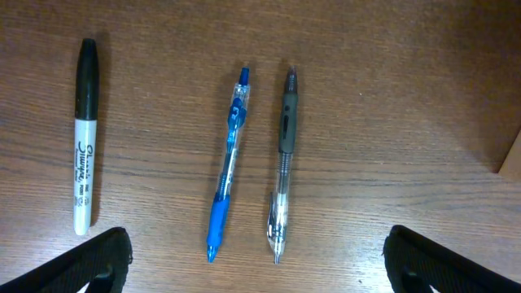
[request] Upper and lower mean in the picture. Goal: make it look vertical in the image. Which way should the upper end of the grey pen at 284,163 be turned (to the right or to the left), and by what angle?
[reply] Turn it 6° to the left.
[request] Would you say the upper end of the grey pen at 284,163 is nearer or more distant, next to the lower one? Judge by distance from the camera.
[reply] Nearer.
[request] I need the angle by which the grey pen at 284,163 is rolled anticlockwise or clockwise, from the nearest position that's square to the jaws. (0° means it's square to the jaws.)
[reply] 4° clockwise.
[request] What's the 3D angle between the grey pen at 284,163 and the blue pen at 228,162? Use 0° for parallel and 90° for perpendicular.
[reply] 7°.
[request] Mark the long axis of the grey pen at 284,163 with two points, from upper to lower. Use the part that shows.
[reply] 294,66 and 273,263
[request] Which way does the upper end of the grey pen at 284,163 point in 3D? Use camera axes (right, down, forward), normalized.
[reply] (0.08, -0.97, -0.24)
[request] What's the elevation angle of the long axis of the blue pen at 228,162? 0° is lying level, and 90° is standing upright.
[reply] 1°.
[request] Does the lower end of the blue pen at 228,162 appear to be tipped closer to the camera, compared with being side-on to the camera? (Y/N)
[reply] N
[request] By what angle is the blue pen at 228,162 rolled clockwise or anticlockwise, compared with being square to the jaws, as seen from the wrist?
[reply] 11° clockwise.
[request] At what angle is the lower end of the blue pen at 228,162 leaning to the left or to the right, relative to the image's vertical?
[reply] 10° to the left.
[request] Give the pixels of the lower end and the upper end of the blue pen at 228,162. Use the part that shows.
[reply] 210,262 and 245,67
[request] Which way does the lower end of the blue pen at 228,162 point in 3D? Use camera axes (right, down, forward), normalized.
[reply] (-0.20, 0.96, 0.22)
